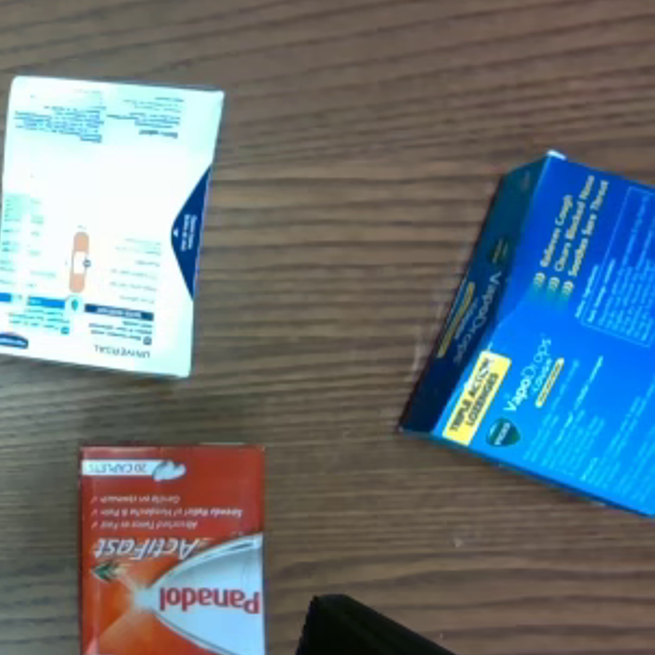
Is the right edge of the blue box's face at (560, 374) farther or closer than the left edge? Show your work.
Normal (right, down, forward): x=0.34, y=-0.03, z=-0.94
Result: Farther

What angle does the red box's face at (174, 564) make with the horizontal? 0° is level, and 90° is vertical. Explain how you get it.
Normal (right, down, forward): x=0.38, y=-0.09, z=-0.92
Up: x=0.35, y=-0.06, z=-0.93
Result: 2 degrees

